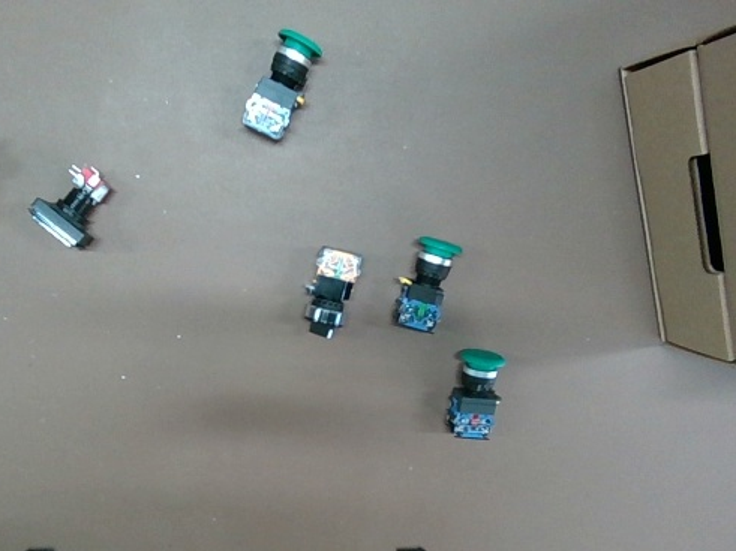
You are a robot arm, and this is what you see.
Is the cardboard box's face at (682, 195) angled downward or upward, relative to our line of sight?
Downward
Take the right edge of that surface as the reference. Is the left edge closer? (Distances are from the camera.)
No
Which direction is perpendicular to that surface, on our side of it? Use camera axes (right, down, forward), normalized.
[-0.95, 0.28, -0.12]
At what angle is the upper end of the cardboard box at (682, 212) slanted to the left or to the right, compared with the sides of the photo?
5° to the left
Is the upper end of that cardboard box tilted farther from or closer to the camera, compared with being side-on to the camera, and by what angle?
13° closer to the camera
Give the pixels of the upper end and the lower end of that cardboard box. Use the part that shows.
(668, 50) and (695, 363)
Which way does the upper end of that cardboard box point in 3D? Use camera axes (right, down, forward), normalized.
[-0.25, -0.95, -0.21]
